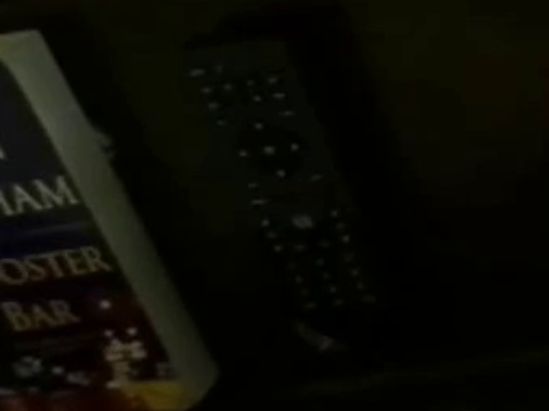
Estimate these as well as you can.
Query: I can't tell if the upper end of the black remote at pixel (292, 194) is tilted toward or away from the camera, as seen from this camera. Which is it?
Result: toward
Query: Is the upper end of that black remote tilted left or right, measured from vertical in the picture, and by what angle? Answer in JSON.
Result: {"direction": "left", "degrees": 22}
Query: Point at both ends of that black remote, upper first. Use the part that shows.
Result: (229, 38) and (354, 345)
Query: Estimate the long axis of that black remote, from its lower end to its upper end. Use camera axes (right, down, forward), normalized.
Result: x=-0.33, y=-0.87, z=-0.37
